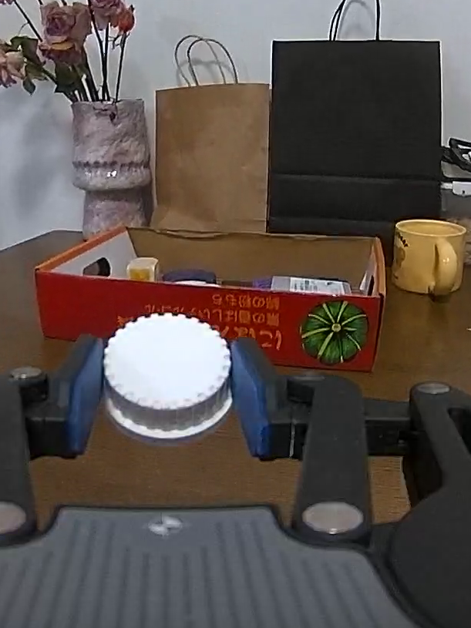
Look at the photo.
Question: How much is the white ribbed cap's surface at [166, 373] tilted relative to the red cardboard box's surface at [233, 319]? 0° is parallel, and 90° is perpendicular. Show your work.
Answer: Normal (right, down, forward): (0.06, -0.70, -0.71)
Other normal: (-0.20, 0.38, -0.90)
Result: 69 degrees

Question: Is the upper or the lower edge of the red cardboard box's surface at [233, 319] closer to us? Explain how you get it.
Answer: Normal (right, down, forward): (-0.20, 0.38, -0.90)
Result: the upper edge

